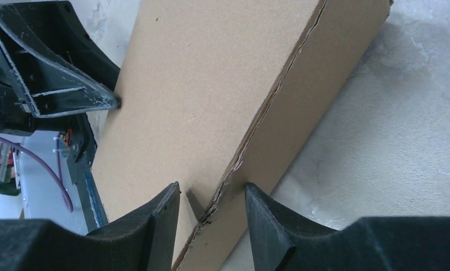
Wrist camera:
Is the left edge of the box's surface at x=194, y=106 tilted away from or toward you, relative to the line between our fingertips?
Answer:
Away from me.
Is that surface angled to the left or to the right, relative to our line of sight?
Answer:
To the left.
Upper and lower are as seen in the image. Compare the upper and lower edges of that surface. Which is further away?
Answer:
The upper edge.
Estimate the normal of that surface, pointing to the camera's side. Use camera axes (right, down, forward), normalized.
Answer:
x=-0.69, y=-0.07, z=-0.72
